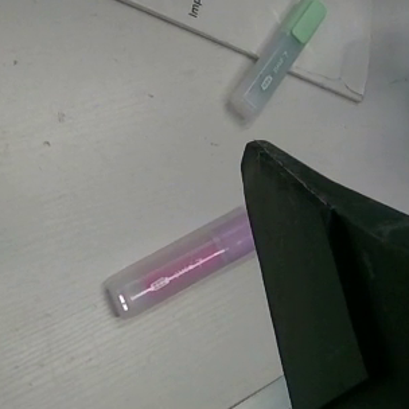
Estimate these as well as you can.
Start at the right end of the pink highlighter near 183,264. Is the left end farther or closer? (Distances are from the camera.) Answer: closer
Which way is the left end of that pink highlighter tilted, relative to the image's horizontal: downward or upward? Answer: downward
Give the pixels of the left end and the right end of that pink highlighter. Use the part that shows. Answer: 112,305 and 253,223
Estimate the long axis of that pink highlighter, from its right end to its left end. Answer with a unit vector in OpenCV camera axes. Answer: (-0.79, 0.43, -0.44)
